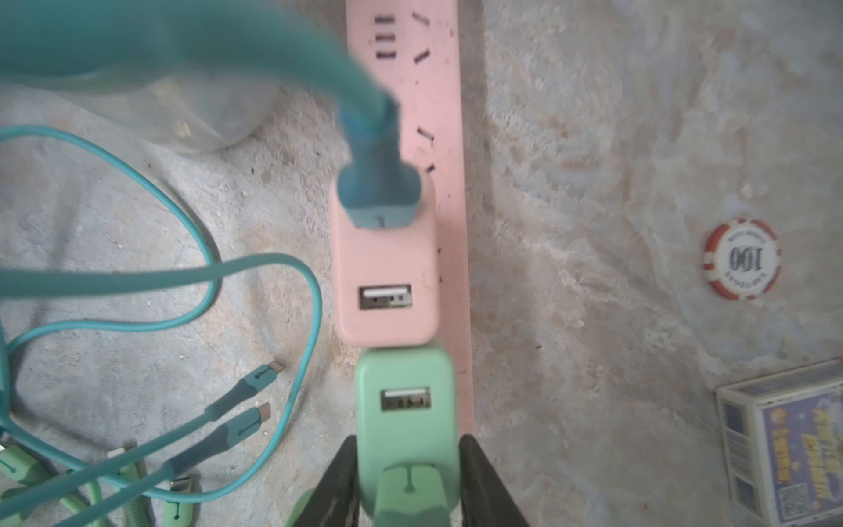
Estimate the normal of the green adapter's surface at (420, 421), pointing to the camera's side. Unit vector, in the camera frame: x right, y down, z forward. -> x=0.07, y=-0.06, z=-1.00
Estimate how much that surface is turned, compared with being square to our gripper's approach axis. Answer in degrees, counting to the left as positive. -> -2
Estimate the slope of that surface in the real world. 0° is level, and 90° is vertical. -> 2 degrees
